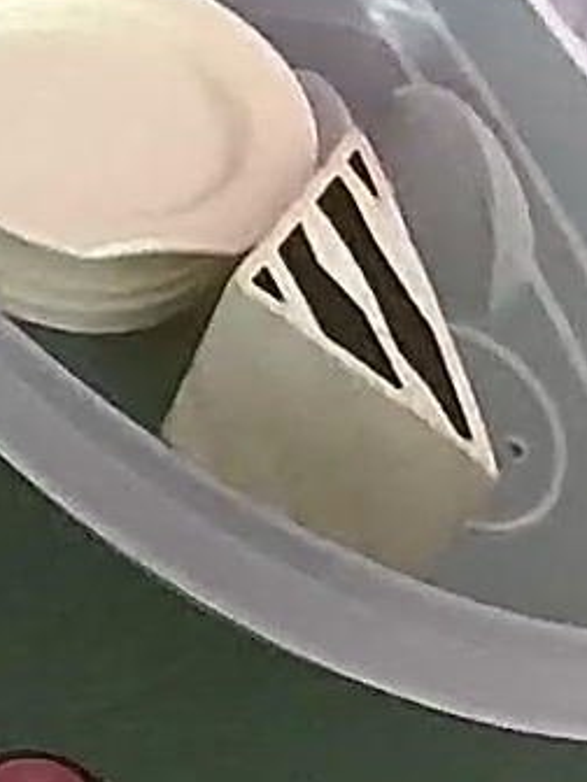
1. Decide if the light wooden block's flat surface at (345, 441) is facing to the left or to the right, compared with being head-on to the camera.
to the left
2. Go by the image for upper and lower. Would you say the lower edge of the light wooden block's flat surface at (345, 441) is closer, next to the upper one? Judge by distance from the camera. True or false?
false
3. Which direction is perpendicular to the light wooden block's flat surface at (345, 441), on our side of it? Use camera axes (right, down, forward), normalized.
(-0.41, 0.45, -0.79)
